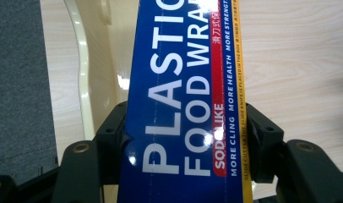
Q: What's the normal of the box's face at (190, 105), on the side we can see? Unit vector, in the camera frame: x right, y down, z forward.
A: x=0.03, y=-0.28, z=-0.96
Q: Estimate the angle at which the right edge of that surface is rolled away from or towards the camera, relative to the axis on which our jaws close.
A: 0 deg
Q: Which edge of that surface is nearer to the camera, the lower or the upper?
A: lower
